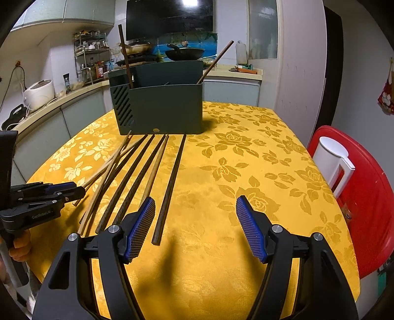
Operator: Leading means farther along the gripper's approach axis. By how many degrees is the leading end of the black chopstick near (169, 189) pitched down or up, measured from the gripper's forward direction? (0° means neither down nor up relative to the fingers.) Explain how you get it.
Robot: Ends: upper (185, 134); lower (155, 245)
Axis, lower to upper (right, down, forward): [0.07, -0.58, 0.81]
Fingers: [-0.01, -0.24, 0.97]
Result: 21 degrees up
